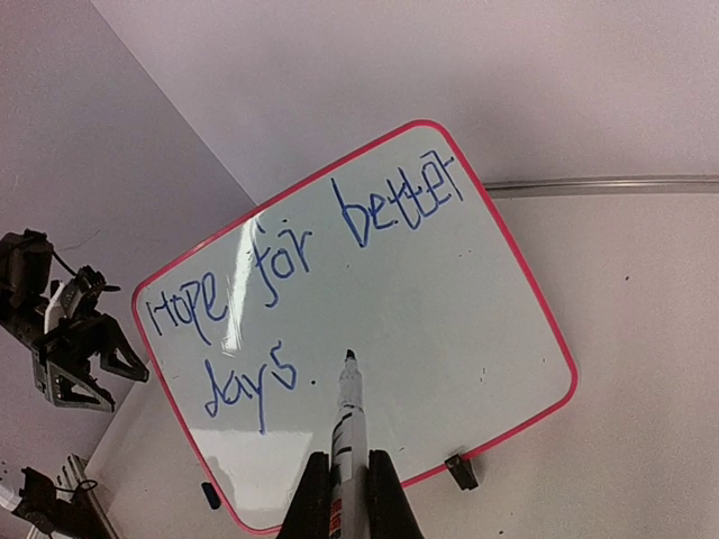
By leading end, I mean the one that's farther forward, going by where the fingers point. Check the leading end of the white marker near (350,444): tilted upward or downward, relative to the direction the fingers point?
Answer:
Downward.
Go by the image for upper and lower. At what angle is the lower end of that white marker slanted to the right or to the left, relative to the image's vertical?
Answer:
To the left by 2 degrees.
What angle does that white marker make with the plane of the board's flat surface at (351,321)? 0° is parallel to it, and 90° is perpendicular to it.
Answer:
68 degrees.
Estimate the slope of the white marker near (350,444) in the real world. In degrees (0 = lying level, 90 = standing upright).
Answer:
25 degrees.
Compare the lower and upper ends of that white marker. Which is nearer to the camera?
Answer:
The lower end.
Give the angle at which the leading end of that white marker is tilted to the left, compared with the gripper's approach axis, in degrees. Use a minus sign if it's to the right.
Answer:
-1
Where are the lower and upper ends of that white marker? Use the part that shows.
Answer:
(347,538) and (353,350)
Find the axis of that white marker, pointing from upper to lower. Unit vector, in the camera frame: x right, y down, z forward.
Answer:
x=0.00, y=0.27, z=-0.96
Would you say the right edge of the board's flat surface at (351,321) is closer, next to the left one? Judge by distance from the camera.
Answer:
Yep.
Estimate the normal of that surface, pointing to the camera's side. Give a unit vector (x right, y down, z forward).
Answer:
x=-0.12, y=-0.09, z=-0.99
